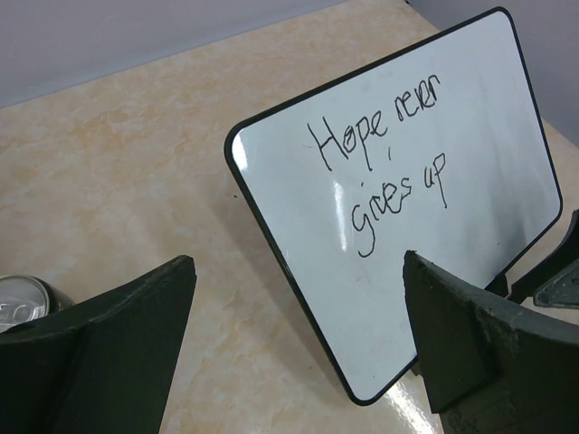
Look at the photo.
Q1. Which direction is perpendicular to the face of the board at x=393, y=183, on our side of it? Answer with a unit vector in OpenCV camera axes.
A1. x=0.44, y=0.03, z=-0.90

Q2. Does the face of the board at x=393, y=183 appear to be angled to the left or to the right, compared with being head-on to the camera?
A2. Right

